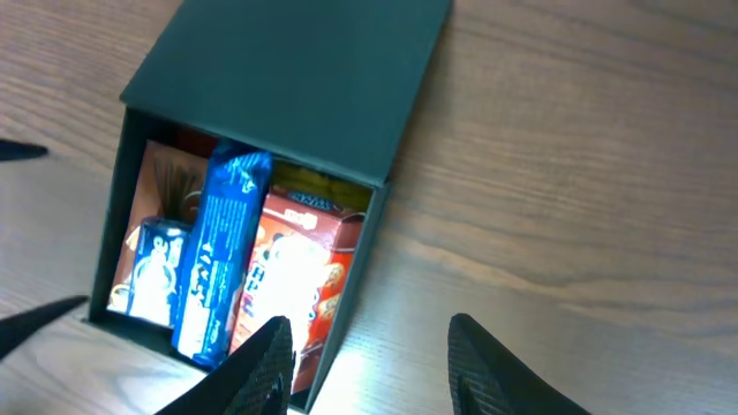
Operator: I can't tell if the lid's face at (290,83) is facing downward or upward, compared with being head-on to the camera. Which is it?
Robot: Up
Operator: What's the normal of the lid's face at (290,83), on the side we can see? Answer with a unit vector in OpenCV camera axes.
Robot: x=-0.01, y=-0.31, z=-0.95
